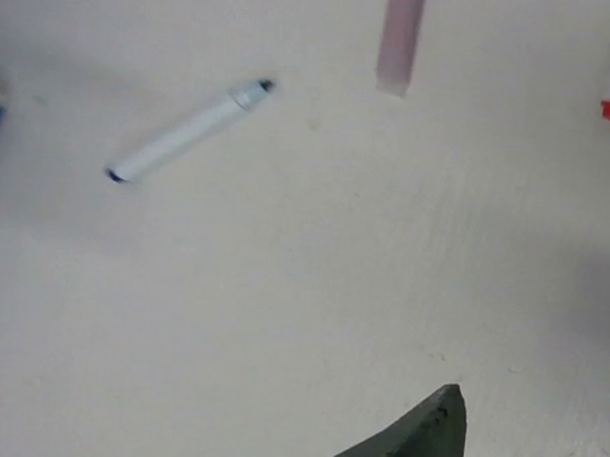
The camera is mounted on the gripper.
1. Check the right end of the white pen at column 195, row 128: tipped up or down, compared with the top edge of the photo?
Up.
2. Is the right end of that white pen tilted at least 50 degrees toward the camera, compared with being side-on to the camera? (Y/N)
N
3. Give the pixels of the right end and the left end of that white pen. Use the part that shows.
column 272, row 81 and column 112, row 179
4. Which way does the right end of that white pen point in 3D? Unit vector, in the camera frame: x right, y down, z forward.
(0.73, -0.43, -0.53)
